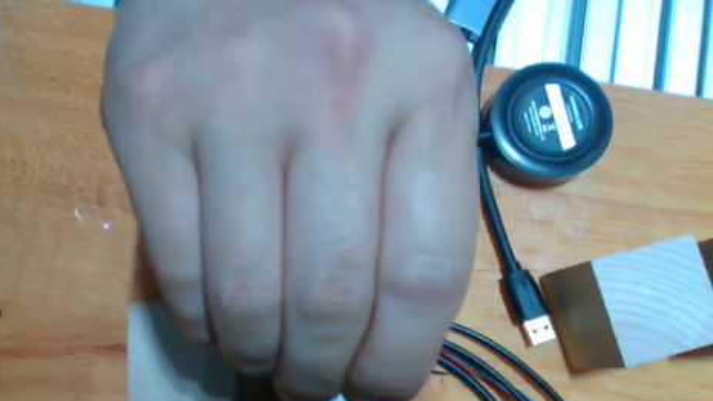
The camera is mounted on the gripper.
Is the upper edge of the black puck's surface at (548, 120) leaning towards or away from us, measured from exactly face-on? Away from us.
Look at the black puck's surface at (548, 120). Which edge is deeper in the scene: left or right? The right edge.
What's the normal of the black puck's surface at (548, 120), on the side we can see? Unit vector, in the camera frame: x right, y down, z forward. [0.14, -0.26, -0.96]
